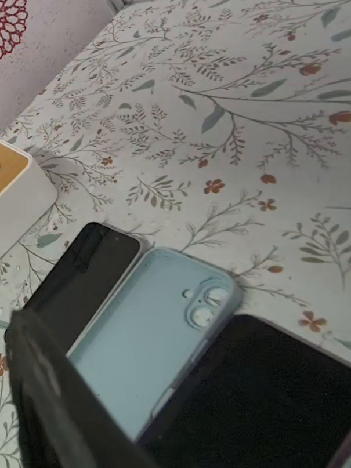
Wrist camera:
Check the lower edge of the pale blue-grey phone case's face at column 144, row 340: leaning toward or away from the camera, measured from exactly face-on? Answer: toward
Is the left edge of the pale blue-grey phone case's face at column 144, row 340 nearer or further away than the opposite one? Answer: further away
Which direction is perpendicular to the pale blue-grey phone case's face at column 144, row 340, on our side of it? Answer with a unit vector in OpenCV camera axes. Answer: (-0.36, -0.61, -0.71)
